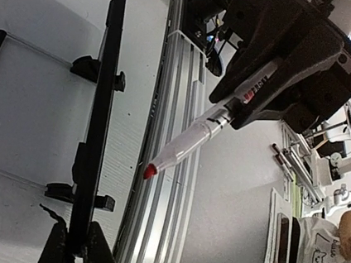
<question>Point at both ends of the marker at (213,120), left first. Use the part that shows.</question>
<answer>(143,176) and (279,59)</answer>
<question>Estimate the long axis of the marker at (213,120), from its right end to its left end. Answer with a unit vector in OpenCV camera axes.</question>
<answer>[-0.68, 0.50, -0.54]</answer>
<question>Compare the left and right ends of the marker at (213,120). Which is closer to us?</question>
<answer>Left.</answer>
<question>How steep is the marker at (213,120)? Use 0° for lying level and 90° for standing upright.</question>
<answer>18 degrees.</answer>
